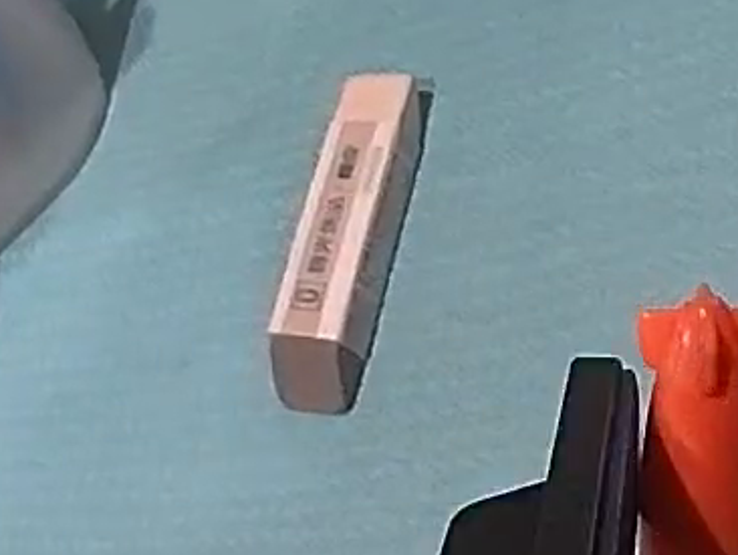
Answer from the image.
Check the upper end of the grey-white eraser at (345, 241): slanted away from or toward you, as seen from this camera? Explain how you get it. Ends: upper (391, 69); lower (303, 414)
Axis, lower to upper (right, down, forward): [0.23, -0.92, 0.30]
Result: away from me
